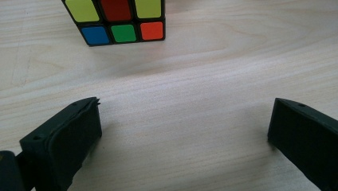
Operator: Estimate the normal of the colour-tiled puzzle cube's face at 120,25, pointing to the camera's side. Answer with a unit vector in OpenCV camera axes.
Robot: x=0.11, y=0.90, z=-0.42
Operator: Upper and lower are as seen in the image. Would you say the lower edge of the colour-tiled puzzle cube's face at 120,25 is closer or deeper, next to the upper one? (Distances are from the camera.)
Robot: Deeper
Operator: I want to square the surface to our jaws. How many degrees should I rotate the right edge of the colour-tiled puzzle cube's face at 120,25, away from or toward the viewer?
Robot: Turn it 6° toward the viewer
